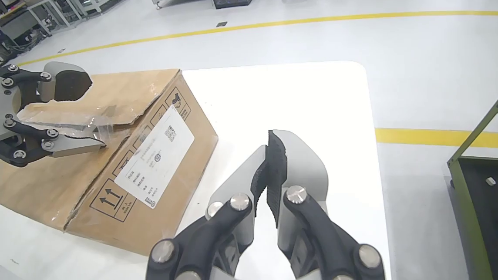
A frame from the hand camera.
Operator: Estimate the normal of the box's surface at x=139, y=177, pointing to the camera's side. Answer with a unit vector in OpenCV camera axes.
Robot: x=0.91, y=0.08, z=-0.40
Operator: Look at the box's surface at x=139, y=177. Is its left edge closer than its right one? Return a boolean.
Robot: true
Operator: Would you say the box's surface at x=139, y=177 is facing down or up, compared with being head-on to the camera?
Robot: down
